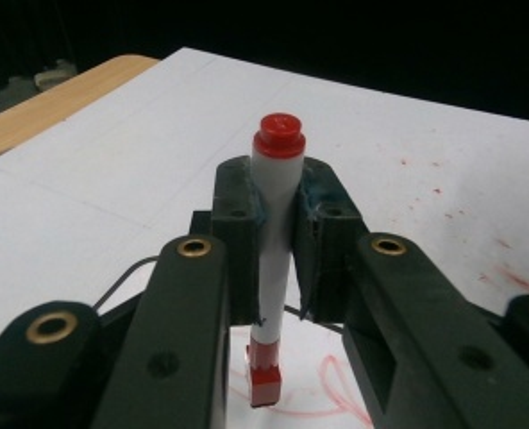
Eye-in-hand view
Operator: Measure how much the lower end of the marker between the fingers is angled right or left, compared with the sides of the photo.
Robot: 4° left
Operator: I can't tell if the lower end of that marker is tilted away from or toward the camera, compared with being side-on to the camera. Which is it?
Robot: away
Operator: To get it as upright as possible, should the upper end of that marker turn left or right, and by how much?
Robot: turn it 1° right
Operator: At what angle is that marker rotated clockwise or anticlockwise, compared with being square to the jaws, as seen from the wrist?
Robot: 2° clockwise
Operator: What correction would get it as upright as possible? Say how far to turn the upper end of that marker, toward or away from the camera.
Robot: turn it 15° toward the camera
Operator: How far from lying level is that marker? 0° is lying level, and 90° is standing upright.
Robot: 75°
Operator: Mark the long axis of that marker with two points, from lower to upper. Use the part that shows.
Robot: (261, 407) and (282, 113)
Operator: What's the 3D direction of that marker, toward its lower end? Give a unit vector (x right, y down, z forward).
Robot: x=-0.05, y=0.88, z=0.46
